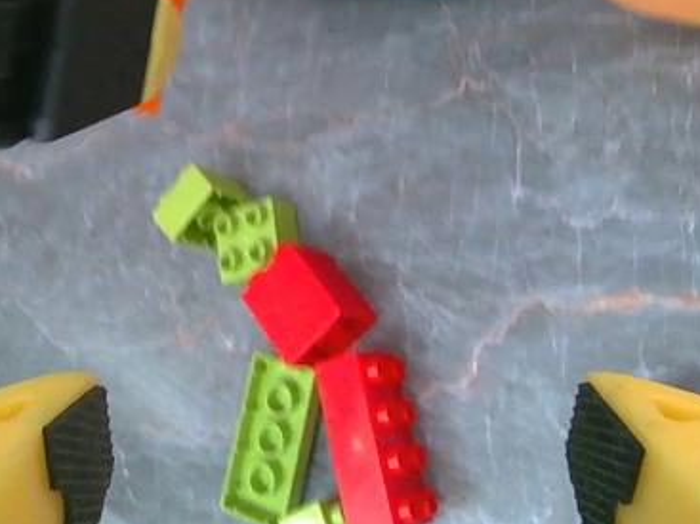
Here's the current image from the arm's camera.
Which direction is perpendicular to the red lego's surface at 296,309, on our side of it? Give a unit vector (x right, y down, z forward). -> (-0.48, -0.14, -0.87)
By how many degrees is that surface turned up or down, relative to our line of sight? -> 6 degrees up
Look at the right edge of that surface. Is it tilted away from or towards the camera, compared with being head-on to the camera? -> towards
